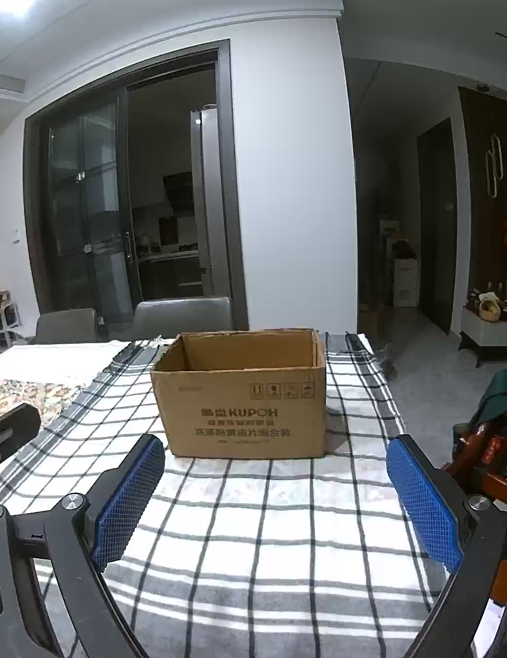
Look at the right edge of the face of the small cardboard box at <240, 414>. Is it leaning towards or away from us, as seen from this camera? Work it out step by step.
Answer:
Normal (right, down, forward): (-0.11, 0.35, -0.93)
Result: towards
